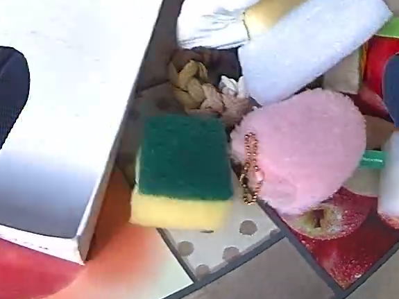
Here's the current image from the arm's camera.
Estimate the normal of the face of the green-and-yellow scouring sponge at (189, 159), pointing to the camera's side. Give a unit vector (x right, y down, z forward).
[0.10, -0.68, -0.72]
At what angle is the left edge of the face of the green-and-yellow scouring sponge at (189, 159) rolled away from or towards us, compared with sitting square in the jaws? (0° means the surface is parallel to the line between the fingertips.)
towards by 5°
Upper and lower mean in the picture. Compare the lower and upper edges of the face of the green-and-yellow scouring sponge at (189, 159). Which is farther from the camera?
upper
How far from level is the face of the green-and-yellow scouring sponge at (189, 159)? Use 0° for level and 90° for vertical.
15°
